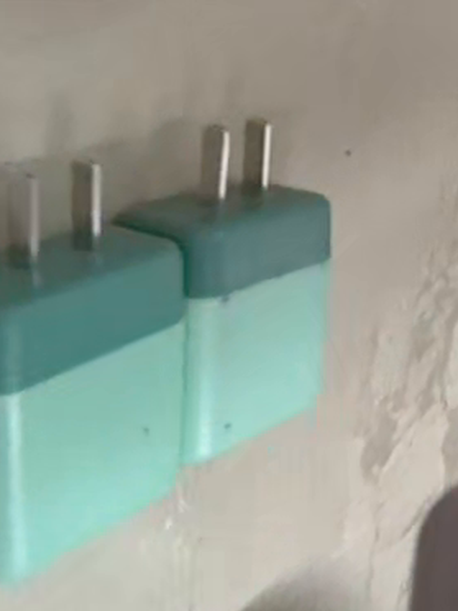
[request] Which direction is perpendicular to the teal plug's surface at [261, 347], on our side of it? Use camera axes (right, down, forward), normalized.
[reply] x=0.70, y=0.25, z=-0.66
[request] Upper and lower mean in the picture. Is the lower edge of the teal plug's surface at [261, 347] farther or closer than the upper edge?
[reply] farther
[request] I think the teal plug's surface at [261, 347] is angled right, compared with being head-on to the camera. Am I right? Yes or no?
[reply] yes
